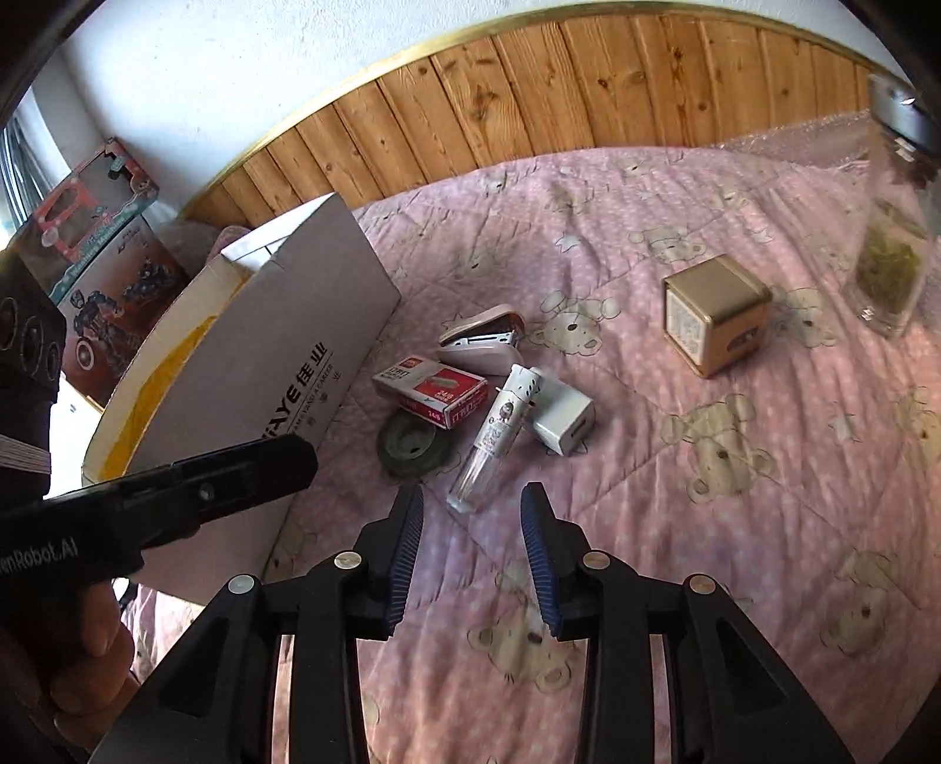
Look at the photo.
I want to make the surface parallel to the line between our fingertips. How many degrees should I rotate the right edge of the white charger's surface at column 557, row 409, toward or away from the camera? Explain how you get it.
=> Normal (right, down, forward): [-0.36, -0.59, -0.73]
Line between the fingertips: [1.00, 0.00, 0.00]
Result: turn it away from the camera by 21°
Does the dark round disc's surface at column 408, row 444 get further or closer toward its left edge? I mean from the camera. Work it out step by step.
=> Normal (right, down, forward): [-0.35, -0.56, -0.75]
Result: further
